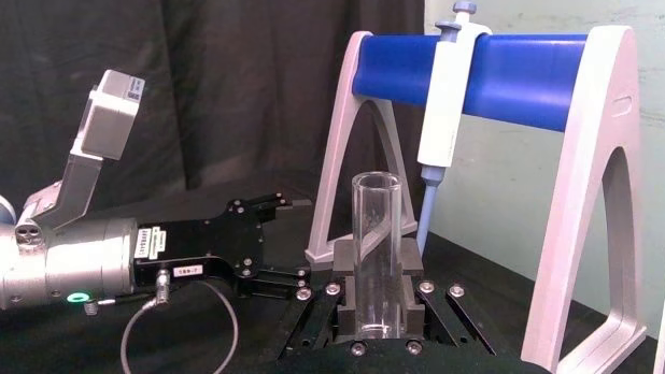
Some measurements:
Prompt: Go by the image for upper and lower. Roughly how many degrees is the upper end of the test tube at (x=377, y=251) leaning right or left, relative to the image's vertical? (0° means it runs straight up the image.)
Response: 1° left

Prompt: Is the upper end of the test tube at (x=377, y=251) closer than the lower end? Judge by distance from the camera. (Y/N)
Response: Y

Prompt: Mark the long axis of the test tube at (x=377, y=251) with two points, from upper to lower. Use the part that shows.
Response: (x=376, y=172) and (x=378, y=338)

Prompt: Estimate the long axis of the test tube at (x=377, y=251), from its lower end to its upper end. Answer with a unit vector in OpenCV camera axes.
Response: x=-0.03, y=-0.96, z=-0.26

